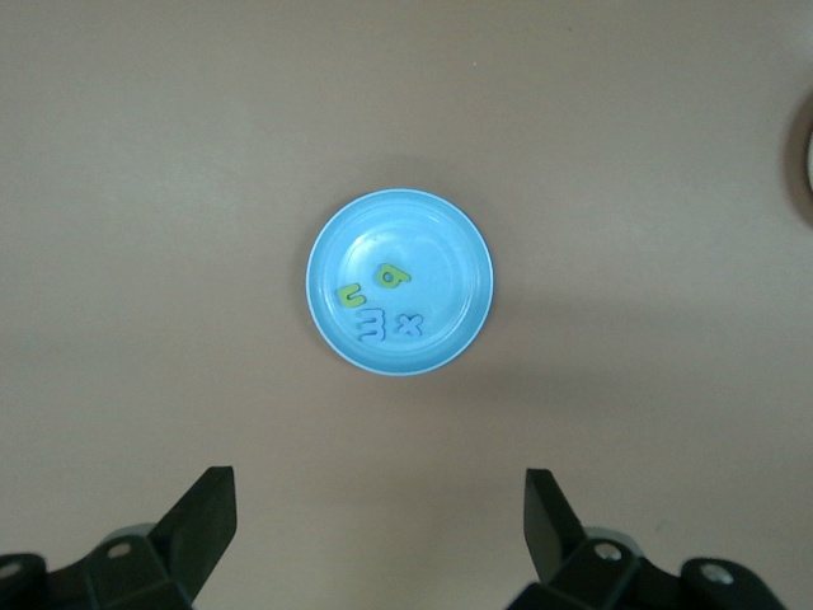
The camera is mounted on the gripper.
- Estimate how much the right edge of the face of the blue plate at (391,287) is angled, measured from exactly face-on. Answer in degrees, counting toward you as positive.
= -3
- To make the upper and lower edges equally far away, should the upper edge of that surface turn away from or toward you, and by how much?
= turn it 5° away from me
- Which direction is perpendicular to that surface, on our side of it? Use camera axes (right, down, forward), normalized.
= x=0.09, y=0.12, z=-0.99
